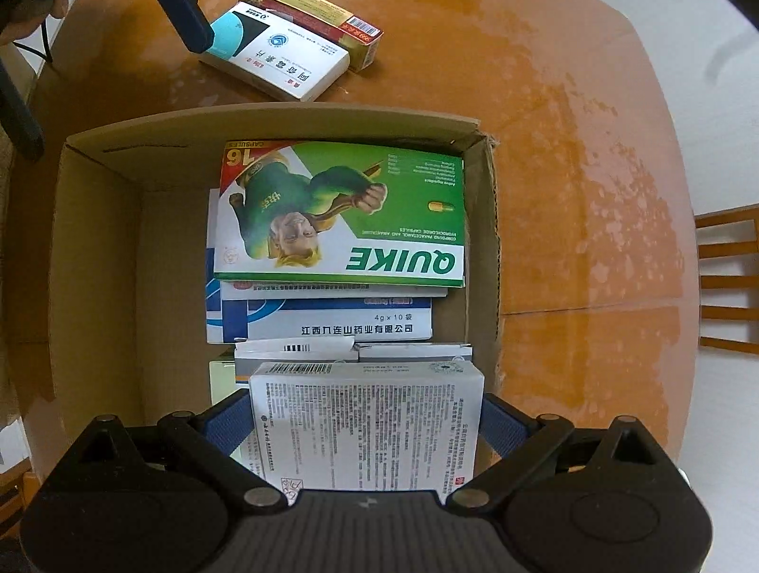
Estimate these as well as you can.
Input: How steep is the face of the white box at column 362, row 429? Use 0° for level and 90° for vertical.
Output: 11 degrees
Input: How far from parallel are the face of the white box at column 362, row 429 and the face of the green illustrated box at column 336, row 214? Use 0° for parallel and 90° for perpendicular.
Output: 11 degrees
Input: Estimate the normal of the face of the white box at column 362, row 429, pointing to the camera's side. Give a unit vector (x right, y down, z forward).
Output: x=0.01, y=0.02, z=-1.00
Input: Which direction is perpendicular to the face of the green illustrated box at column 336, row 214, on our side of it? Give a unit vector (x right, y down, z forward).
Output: x=0.20, y=-0.01, z=-0.98
